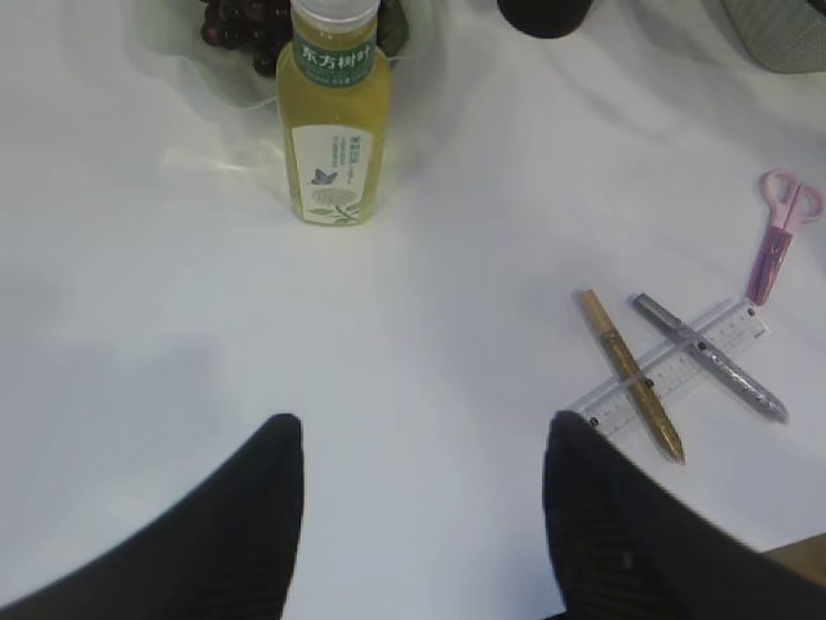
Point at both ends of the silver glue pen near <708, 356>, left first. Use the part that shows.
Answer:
<635, 297> and <789, 421>
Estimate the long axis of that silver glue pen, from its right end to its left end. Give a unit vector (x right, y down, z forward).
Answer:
[-0.75, -0.65, 0.12]
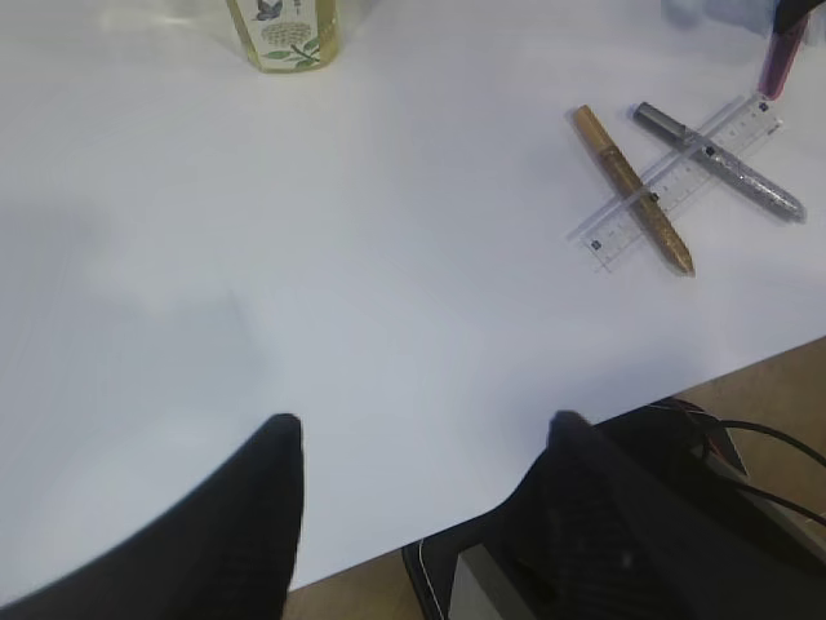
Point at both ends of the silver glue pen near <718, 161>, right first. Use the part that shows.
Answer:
<805, 219> and <638, 107>
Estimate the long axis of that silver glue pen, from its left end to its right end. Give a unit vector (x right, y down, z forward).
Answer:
[0.82, 0.58, -0.02]
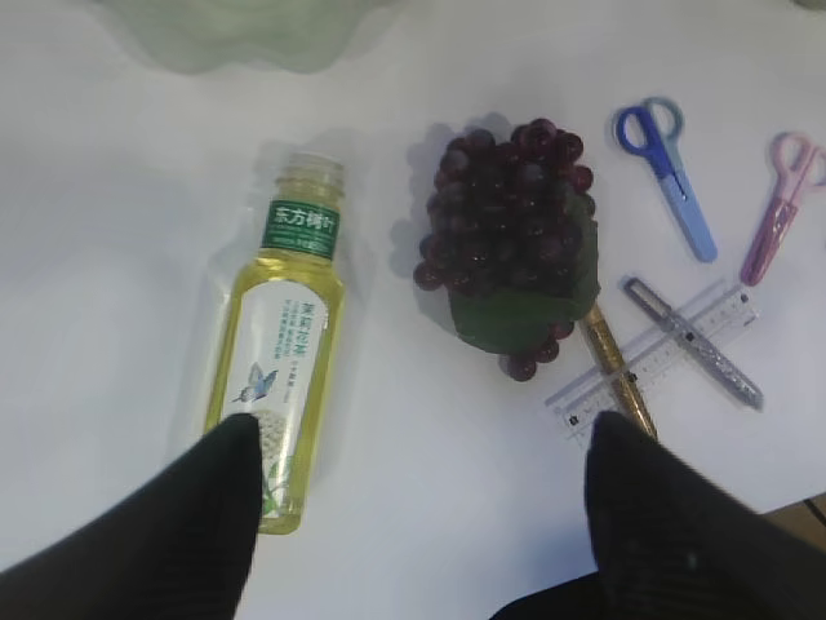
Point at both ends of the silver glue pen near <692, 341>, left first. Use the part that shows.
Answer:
<628, 281> and <762, 407>
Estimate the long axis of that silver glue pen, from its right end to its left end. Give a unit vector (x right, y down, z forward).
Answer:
[-0.74, -0.67, -0.11]
